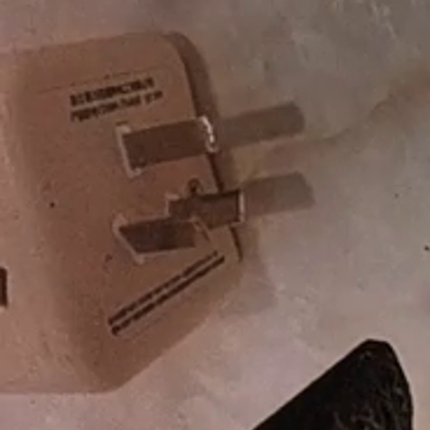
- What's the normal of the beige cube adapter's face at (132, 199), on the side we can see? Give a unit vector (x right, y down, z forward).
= (0.79, -0.16, -0.60)
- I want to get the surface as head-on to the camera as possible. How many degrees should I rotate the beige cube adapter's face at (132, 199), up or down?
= Turn it down by 13°
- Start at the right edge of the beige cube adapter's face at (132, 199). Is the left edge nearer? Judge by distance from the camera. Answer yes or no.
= Yes
